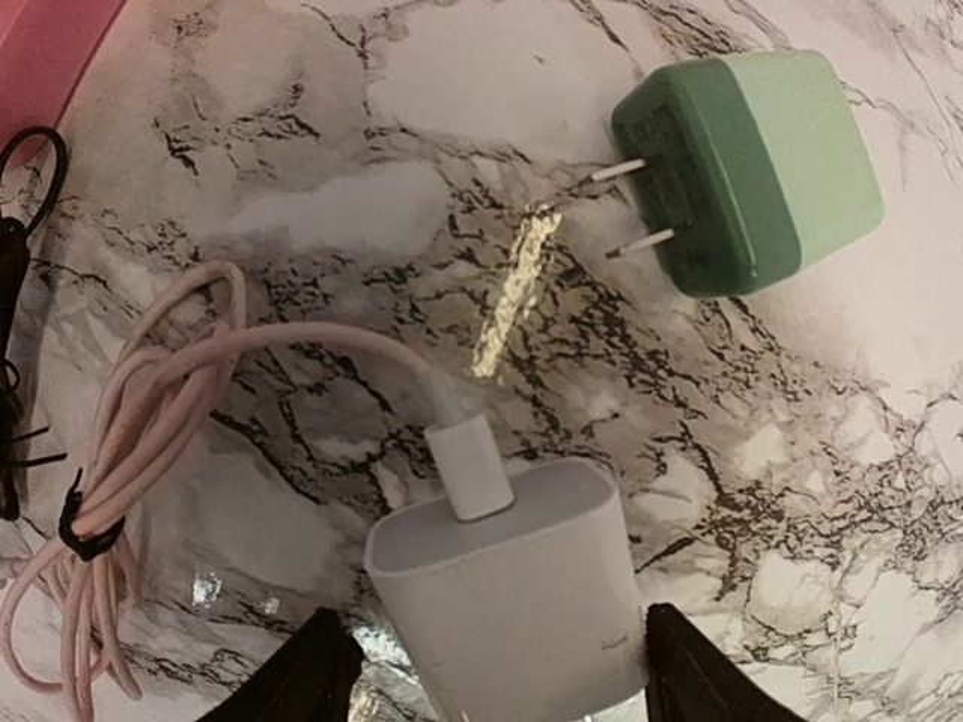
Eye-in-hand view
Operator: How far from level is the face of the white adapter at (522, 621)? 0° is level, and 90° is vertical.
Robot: 6°
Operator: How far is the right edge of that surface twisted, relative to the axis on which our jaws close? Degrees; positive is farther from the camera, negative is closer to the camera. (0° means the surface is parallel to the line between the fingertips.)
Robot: 7
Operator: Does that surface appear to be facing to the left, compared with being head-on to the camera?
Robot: no
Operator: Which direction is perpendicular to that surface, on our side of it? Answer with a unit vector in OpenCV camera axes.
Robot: x=0.09, y=0.00, z=-1.00
